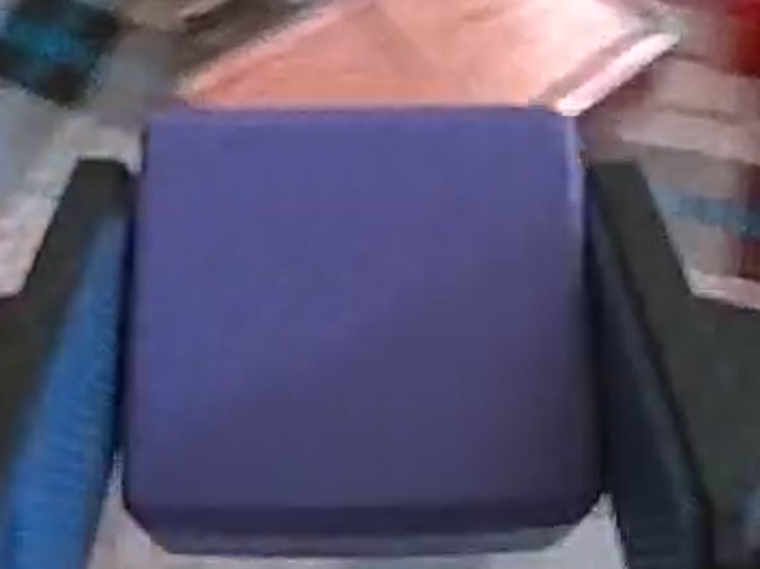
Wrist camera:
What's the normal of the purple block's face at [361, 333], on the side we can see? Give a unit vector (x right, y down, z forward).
[-0.01, -0.40, -0.91]
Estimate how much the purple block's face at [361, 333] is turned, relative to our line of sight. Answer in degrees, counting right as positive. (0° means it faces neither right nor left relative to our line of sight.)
-2
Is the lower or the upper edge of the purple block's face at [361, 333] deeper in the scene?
The upper edge.
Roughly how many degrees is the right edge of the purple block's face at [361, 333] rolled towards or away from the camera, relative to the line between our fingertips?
3° towards the camera.
